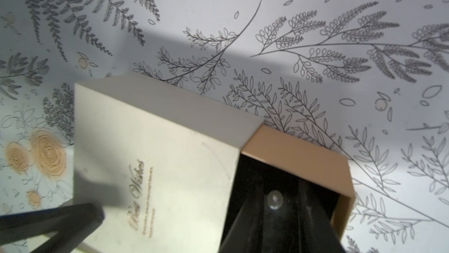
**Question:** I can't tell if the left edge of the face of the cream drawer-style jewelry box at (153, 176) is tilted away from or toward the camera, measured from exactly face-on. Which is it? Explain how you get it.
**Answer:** Normal (right, down, forward): [-0.45, 0.35, -0.82]
Result: Away from the camera.

